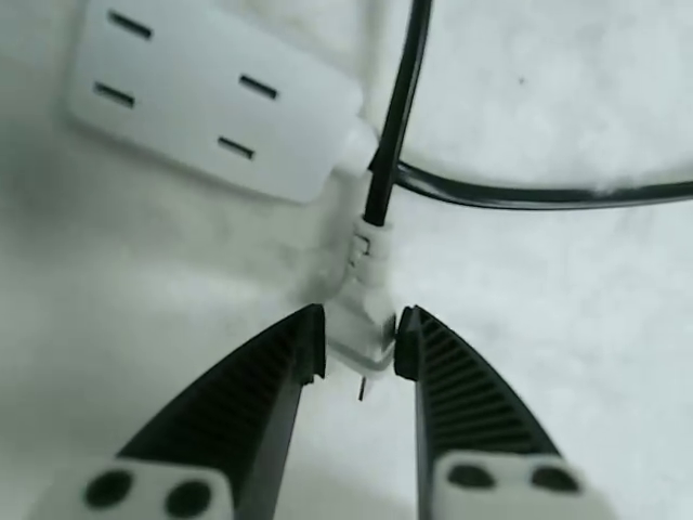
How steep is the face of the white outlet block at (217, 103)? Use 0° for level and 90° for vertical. 2 degrees
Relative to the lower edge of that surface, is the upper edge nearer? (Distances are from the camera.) yes
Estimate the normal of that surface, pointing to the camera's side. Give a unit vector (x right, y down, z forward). (-0.06, 0.55, -0.84)
